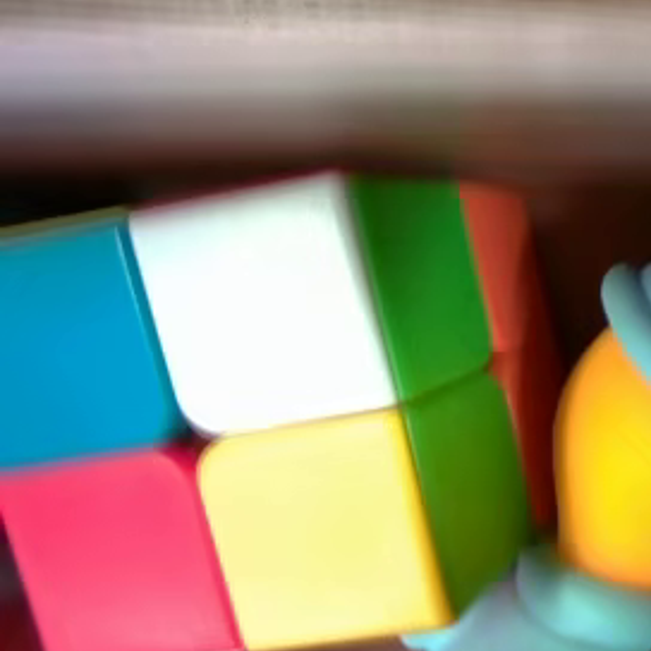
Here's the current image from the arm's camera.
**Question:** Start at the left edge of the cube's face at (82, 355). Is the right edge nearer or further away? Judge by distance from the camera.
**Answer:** Nearer.

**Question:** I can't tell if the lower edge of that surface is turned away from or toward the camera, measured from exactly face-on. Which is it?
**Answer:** Away from the camera.

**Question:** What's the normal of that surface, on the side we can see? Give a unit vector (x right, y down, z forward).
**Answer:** x=-0.46, y=0.16, z=-0.87

